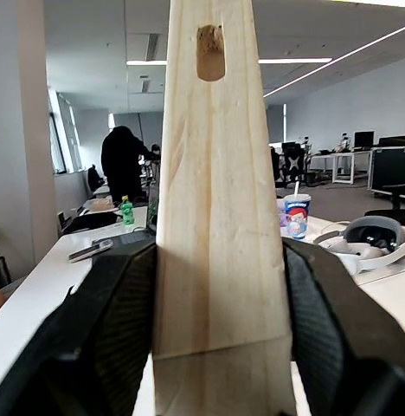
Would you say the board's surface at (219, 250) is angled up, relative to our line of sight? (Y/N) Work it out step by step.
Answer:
Normal (right, down, forward): [-0.11, -0.38, -0.92]
Result: Y
